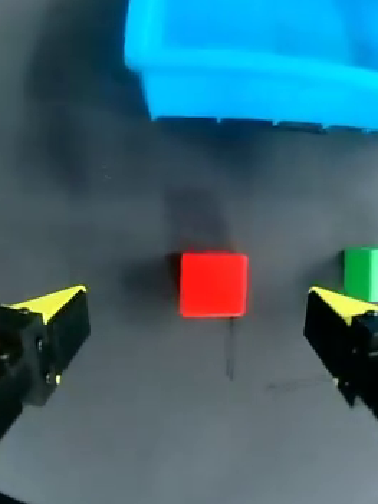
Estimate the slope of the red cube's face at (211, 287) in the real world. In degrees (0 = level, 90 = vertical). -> 3 degrees
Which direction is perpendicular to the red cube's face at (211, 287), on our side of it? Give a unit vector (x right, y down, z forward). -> x=0.05, y=-0.01, z=-1.00
